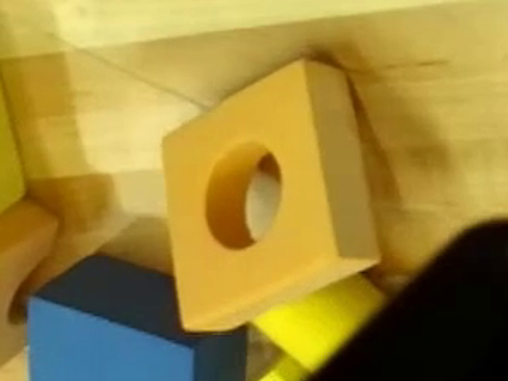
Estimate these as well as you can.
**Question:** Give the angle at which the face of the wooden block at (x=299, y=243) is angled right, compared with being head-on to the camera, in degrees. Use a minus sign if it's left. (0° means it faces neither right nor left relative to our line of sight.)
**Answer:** -46

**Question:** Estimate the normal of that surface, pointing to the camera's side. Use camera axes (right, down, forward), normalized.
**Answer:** [-0.74, -0.12, -0.66]

